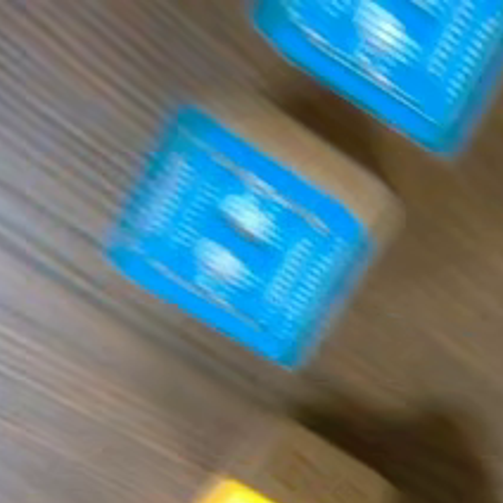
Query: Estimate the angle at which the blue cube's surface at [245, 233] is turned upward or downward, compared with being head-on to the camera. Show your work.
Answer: Normal (right, down, forward): (-0.30, 0.24, -0.92)
Result: 13 degrees down
